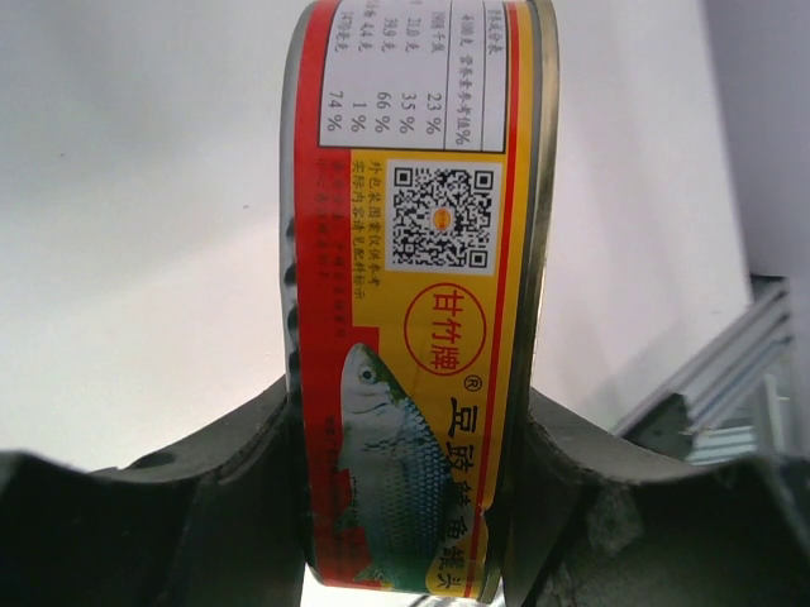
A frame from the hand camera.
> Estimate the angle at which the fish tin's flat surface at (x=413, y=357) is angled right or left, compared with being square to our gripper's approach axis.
Left by 3 degrees
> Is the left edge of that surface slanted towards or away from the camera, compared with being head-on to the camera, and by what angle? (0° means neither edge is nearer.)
Away from the camera by 2 degrees
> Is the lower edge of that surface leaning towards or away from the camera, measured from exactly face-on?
Away from the camera
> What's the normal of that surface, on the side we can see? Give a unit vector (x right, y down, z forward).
[-0.05, 0.30, -0.95]
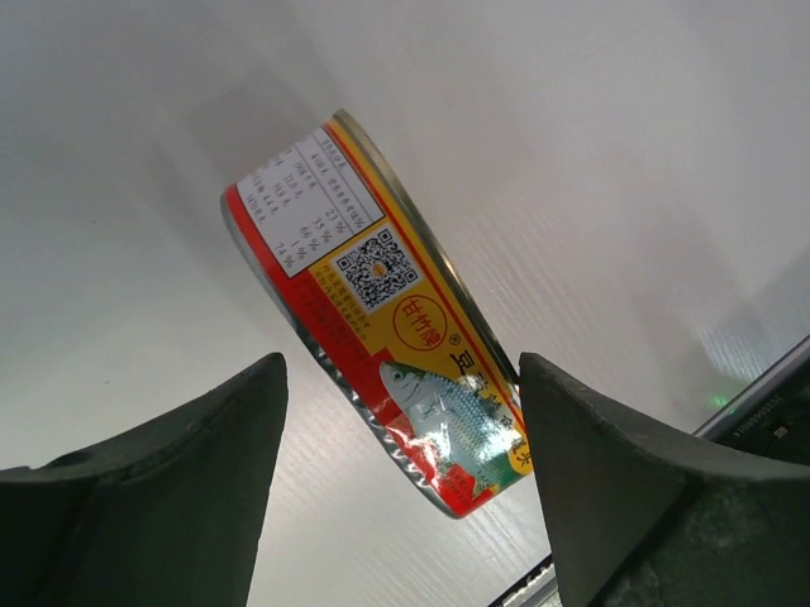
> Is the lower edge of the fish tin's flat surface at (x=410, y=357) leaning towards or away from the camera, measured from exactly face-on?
Away from the camera
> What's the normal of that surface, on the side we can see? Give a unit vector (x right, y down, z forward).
[0.16, 0.20, -0.97]
